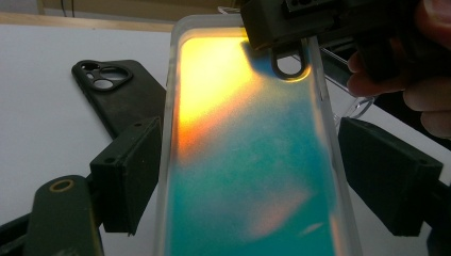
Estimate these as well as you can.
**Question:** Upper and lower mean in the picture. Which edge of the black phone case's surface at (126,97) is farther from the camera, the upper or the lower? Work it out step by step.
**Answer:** Normal (right, down, forward): [0.28, -0.74, -0.61]
Result: the upper edge

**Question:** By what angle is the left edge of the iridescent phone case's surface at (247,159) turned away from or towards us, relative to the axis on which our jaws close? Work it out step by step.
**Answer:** Normal (right, down, forward): [-0.06, -0.34, -0.94]
Line between the fingertips: [1.00, 0.00, 0.00]
Result: 4 deg away from us

